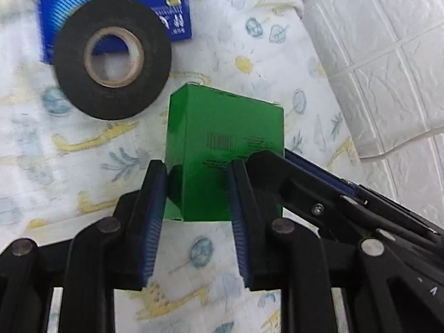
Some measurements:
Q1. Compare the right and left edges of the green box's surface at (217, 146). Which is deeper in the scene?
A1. right

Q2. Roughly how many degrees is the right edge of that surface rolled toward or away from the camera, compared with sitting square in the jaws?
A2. 25° away

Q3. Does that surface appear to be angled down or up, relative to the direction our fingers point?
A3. up

